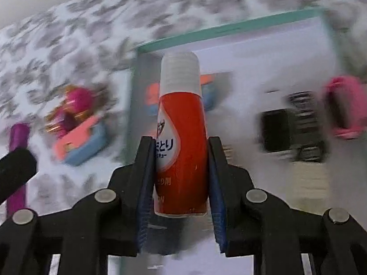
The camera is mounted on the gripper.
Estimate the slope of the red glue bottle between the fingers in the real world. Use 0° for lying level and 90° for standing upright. 7°
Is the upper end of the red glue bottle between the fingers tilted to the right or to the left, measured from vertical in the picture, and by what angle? 1° to the left
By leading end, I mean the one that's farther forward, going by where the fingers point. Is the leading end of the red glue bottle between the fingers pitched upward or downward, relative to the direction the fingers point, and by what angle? 48° upward
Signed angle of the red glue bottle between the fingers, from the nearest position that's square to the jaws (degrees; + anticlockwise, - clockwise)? 1
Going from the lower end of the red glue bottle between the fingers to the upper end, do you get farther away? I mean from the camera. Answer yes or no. Yes
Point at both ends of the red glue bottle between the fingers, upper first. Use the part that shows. <179, 52> and <181, 216>
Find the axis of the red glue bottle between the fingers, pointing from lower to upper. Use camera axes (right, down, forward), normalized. (-0.02, -0.97, 0.24)
